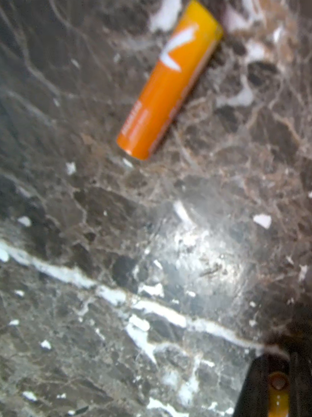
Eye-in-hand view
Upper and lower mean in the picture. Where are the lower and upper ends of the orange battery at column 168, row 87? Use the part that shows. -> column 131, row 155 and column 210, row 12
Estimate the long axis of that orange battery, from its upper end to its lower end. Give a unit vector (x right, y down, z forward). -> x=-0.46, y=0.75, z=0.48
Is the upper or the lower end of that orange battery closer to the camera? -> Upper
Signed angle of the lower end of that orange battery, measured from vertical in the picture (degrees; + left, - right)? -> 29
